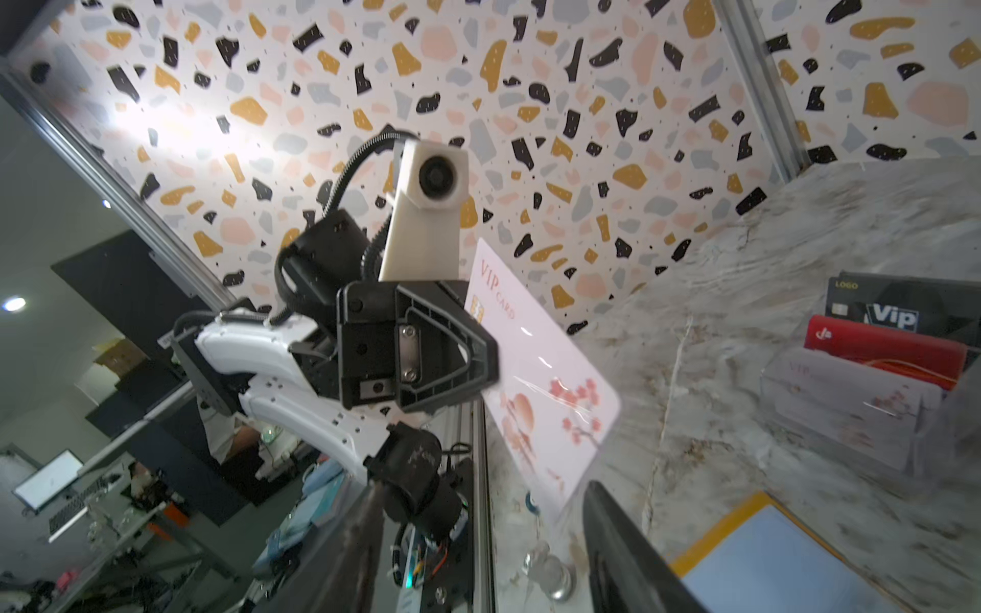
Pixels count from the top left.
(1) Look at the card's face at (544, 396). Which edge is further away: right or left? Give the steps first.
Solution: Normal (right, down, forward): [-0.89, 0.02, -0.46]
Result: Left
